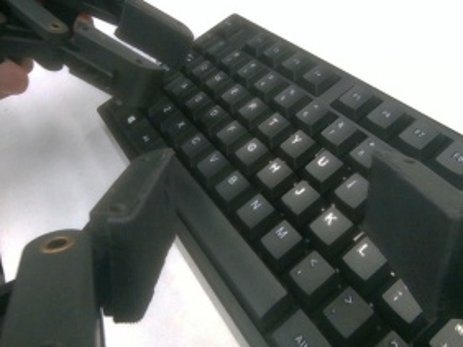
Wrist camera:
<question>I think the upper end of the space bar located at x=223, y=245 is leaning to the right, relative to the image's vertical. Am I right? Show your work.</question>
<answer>Ends: upper x=173, y=178; lower x=278, y=318
Result: No.</answer>
